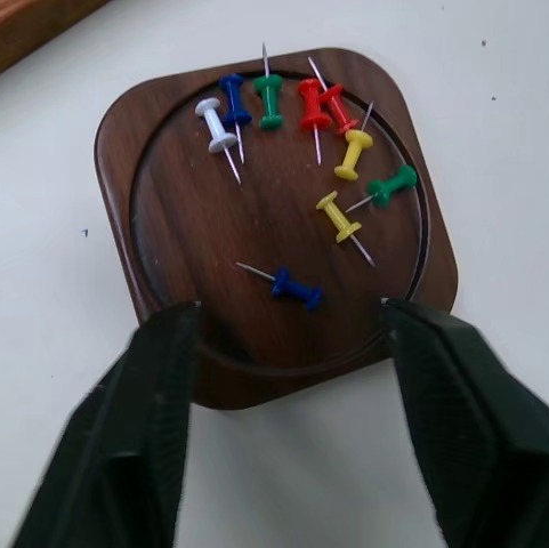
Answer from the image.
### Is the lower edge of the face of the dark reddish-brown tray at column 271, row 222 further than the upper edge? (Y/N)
N

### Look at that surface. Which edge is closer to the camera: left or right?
Left.

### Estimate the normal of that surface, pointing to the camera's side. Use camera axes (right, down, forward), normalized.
[0.24, -0.14, -0.96]

